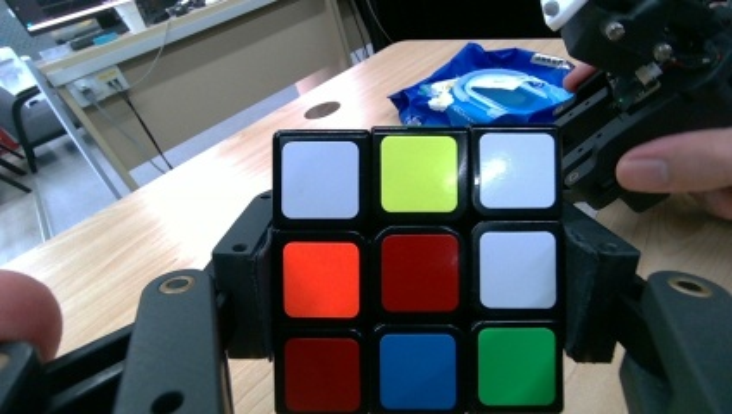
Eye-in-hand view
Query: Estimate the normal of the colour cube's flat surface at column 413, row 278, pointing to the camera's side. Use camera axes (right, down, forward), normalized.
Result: [-0.04, -0.04, -1.00]
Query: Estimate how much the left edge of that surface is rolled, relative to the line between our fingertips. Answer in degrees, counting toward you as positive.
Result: -2
